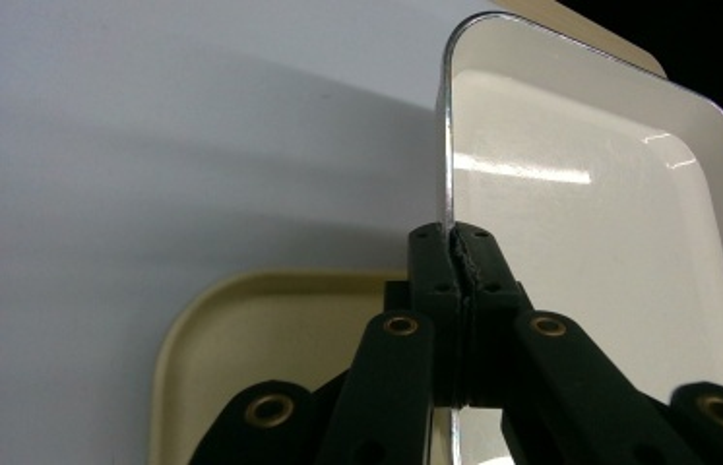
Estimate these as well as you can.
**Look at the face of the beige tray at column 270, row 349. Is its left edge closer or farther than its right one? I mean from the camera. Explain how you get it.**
Normal (right, down, forward): [0.42, -0.35, -0.84]
Result: closer

